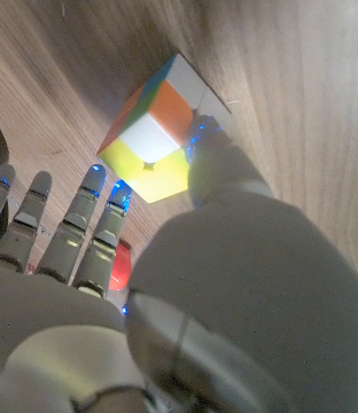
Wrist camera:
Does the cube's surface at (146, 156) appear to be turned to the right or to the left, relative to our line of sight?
left
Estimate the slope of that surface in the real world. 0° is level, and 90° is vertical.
3°
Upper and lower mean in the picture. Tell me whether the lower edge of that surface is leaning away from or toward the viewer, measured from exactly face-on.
away
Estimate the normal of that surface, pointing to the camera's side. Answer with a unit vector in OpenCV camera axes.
(-0.23, 0.75, -0.62)
